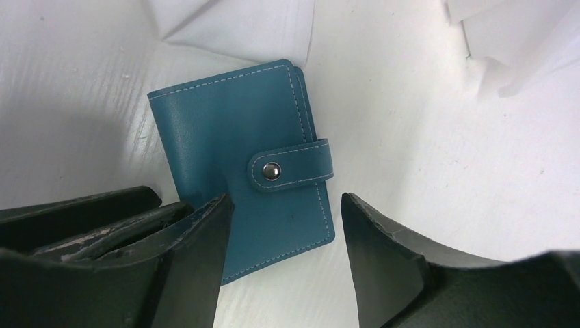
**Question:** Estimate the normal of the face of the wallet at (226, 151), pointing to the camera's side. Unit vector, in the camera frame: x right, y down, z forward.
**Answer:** x=0.21, y=0.13, z=-0.97

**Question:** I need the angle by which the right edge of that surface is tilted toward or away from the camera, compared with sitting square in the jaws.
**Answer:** 12 deg away from the camera

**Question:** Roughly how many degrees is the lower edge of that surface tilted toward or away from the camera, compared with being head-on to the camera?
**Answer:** 5 deg away from the camera

